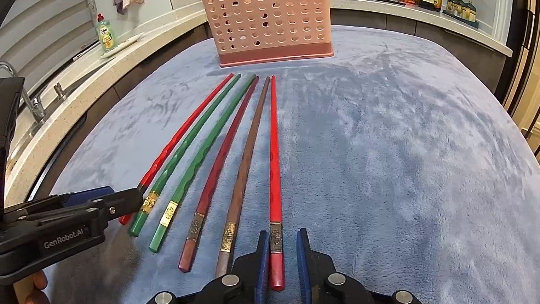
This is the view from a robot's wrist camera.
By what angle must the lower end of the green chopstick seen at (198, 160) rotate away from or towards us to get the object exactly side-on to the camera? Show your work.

Ends: lower (152, 251); upper (255, 74)
Axis, upper to lower (right, down, forward): [-0.25, 0.69, -0.68]
Result: turn it 42 deg away from us

